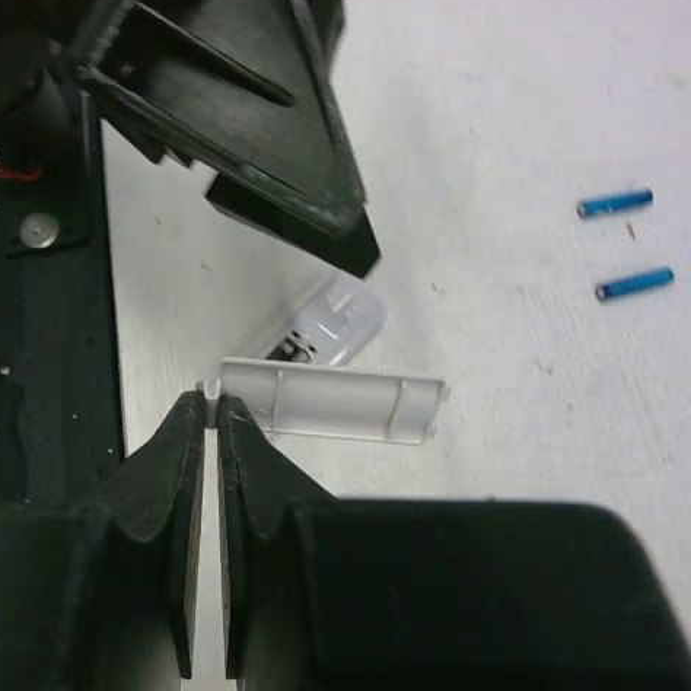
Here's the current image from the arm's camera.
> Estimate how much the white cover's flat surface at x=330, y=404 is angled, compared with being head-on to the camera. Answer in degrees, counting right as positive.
4
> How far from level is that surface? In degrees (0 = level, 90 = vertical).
52 deg
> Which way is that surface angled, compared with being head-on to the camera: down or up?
Down
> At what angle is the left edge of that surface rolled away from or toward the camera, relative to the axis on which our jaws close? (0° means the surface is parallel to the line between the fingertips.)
Away by 5 deg
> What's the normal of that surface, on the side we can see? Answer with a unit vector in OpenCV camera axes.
x=0.09, y=0.57, z=-0.82
